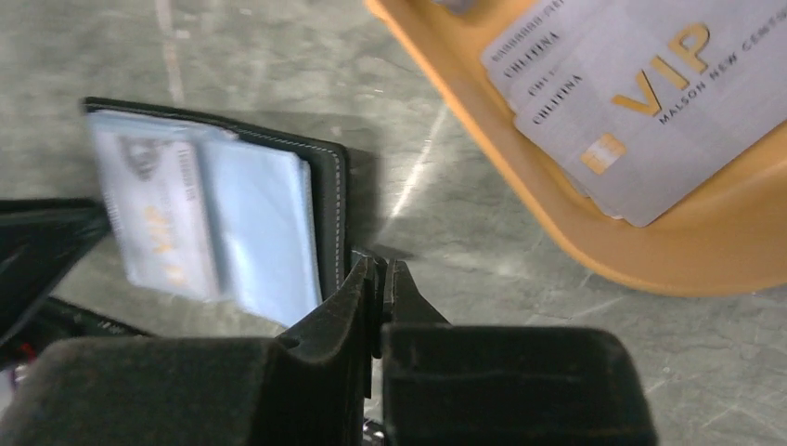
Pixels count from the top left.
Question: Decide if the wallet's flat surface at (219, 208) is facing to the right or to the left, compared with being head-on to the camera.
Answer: left

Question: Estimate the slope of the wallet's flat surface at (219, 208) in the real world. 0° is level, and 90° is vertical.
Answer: 3 degrees

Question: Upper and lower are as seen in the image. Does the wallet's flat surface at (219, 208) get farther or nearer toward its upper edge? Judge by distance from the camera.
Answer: nearer

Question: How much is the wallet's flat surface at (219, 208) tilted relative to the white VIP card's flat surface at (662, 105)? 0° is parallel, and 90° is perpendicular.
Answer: 2 degrees

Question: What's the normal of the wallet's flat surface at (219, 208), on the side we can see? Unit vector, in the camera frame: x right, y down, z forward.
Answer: x=-0.32, y=0.38, z=-0.87

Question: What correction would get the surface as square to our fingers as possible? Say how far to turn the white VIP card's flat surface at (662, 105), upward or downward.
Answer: turn it 25 degrees down

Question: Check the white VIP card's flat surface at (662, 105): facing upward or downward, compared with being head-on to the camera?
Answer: down

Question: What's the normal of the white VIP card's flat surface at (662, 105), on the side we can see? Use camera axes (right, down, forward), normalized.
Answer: x=-0.35, y=0.40, z=-0.85

